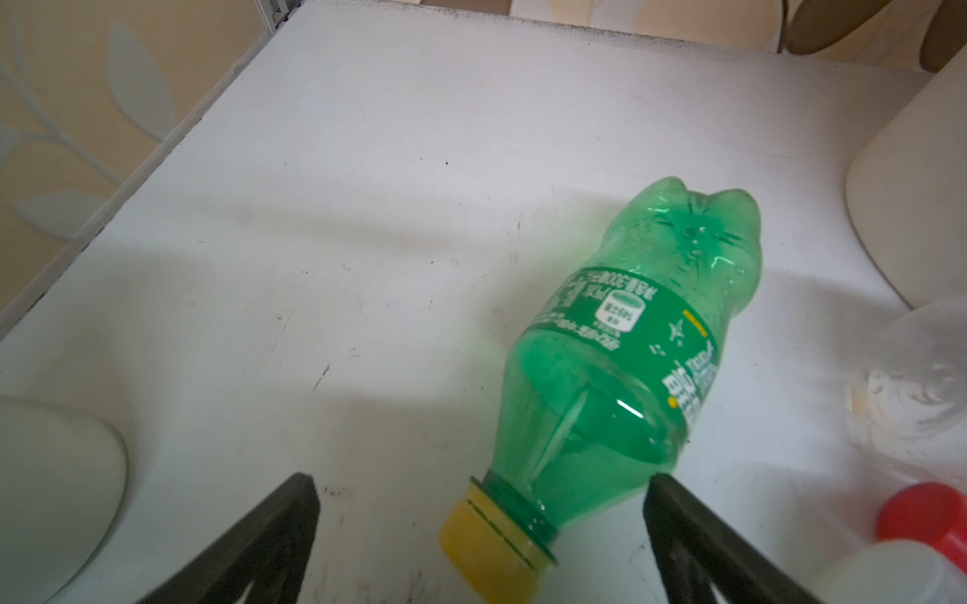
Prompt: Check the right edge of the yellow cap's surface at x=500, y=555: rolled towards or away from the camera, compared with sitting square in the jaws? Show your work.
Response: Normal (right, down, forward): [-0.23, -0.41, -0.89]
Line between the fingertips: [1.00, 0.00, 0.02]
Result: Towards the camera.

